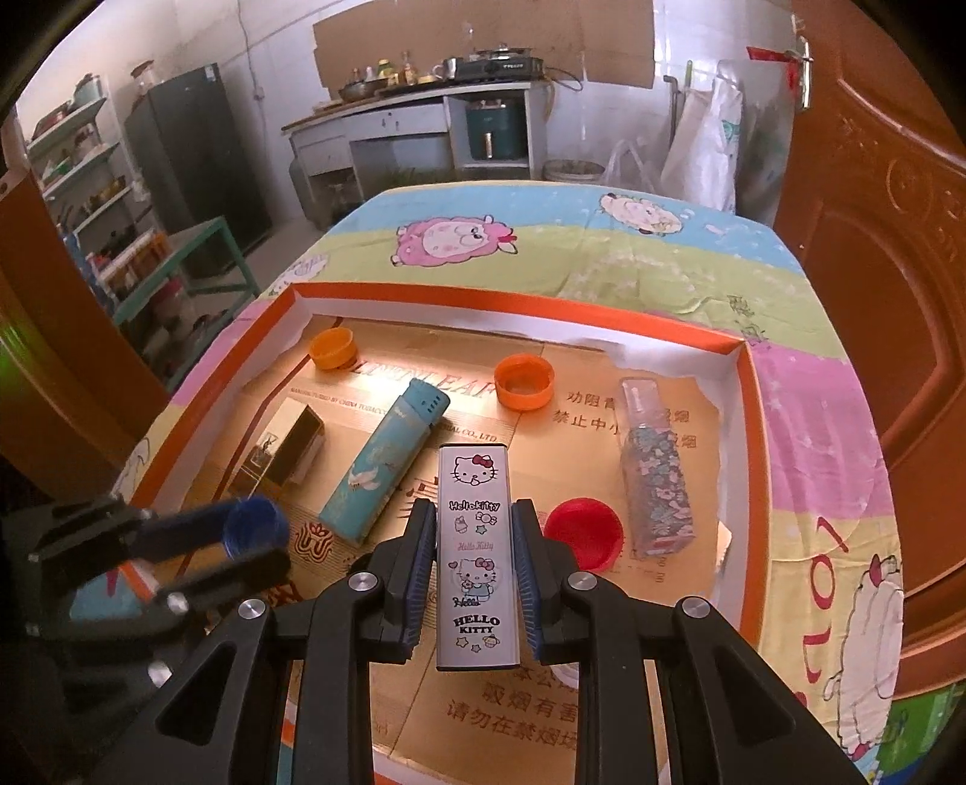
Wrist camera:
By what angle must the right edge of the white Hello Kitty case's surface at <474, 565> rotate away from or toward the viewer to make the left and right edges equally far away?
turn it away from the viewer by 5 deg
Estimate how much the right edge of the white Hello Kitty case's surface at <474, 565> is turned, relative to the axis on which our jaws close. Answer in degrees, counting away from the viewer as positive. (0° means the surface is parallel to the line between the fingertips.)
-4
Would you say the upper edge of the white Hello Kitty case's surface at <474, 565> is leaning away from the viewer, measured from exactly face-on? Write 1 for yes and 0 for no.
1
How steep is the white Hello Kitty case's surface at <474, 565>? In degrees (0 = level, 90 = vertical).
5 deg
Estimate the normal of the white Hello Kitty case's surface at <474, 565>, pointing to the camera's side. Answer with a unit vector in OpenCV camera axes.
[-0.06, -0.60, -0.80]
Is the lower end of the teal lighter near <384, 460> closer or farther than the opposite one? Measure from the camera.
closer
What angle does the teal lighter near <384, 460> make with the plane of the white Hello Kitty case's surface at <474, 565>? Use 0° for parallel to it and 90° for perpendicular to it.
2 deg
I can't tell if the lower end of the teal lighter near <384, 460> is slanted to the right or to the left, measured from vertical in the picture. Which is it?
to the left
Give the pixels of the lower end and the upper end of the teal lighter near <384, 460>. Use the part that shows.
<336, 535> and <434, 386>
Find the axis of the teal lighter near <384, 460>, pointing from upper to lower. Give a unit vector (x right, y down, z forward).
[-0.46, 0.75, -0.49]
